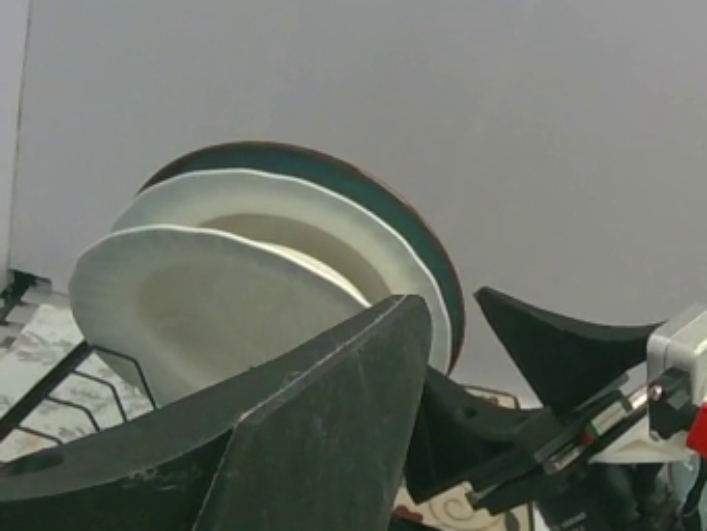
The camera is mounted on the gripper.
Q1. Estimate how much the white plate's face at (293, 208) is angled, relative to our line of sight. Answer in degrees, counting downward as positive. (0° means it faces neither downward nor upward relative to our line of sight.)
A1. 30

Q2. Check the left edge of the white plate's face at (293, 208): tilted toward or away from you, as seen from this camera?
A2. Away from me.

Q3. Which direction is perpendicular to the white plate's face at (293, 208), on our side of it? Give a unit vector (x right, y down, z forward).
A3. (-0.30, 0.53, -0.79)

